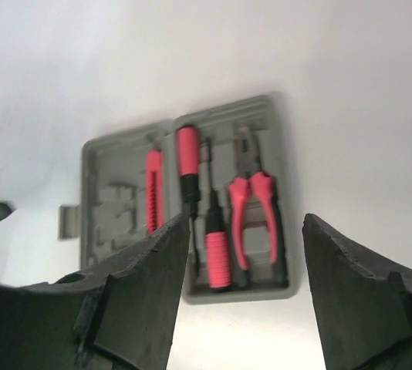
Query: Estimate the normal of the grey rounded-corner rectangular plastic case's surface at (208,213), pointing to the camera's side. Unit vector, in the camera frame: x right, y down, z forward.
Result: [-0.48, -0.24, -0.84]
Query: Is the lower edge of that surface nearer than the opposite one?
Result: Yes
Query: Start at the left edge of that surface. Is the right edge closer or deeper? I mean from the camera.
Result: Closer
